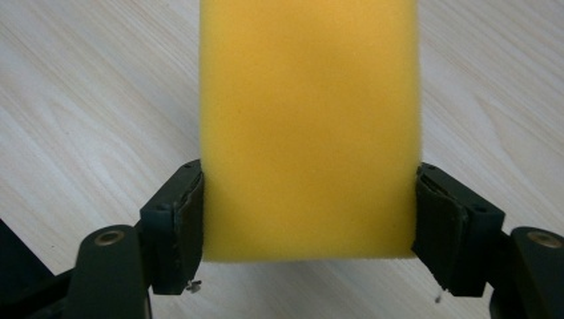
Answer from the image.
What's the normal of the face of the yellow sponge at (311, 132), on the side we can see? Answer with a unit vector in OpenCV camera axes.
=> [-0.02, 0.03, -1.00]
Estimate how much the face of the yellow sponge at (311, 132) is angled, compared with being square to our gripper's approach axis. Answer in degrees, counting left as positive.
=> 2
